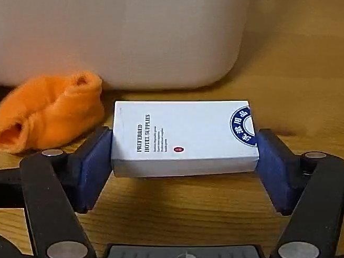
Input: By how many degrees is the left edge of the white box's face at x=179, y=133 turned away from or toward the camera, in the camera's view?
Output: 2° toward.
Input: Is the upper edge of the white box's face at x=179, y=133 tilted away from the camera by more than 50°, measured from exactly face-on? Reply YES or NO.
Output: NO
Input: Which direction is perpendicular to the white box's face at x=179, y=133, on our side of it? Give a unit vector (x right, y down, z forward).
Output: (0.01, -0.59, -0.81)
